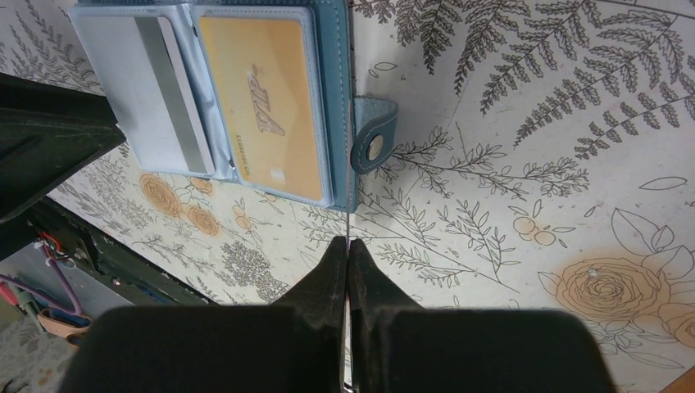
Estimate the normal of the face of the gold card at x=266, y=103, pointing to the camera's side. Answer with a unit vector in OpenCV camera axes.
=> [-0.45, 0.54, -0.71]
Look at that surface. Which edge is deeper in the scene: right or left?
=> left
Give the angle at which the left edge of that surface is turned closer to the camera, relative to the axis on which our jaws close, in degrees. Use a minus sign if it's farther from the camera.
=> -26
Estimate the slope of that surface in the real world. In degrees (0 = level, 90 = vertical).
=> 2 degrees
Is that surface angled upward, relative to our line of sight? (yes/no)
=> no
